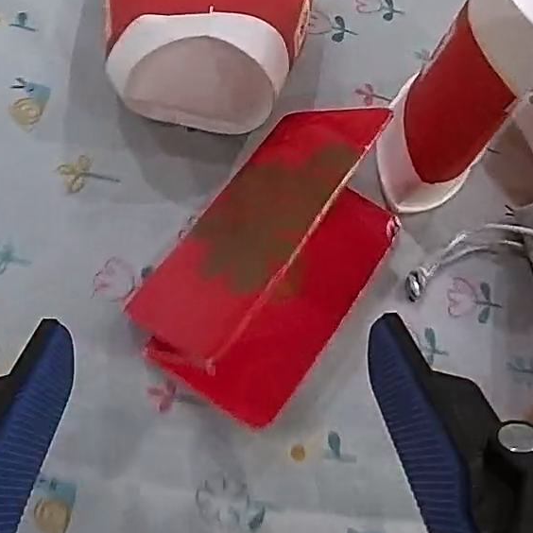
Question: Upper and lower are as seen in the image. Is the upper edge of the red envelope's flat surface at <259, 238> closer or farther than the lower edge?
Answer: Farther.

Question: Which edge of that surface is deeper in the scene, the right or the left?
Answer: Left.

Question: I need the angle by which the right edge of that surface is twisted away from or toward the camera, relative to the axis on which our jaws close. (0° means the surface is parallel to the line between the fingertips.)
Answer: 33° toward.

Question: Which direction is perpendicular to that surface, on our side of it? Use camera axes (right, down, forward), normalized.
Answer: [-0.49, -0.59, -0.64]

